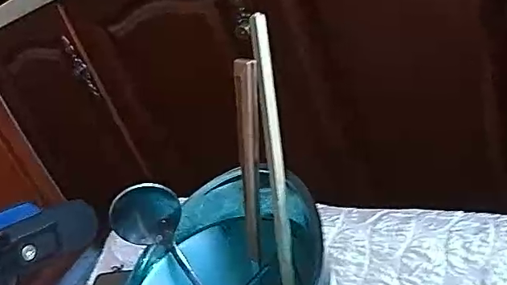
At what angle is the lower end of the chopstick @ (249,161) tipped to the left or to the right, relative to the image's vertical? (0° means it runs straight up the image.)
2 degrees to the right
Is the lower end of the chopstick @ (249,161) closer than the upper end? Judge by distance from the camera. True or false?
False
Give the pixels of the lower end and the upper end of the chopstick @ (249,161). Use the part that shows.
(254,263) and (245,59)
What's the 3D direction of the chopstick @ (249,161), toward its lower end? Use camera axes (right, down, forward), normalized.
(0.03, 0.94, 0.35)
